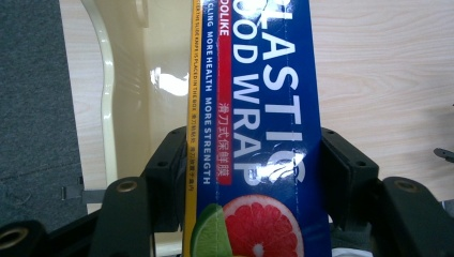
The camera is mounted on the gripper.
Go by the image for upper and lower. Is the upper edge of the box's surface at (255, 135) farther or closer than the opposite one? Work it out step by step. Normal (right, down, forward): [0.09, -0.26, -0.96]
Result: farther
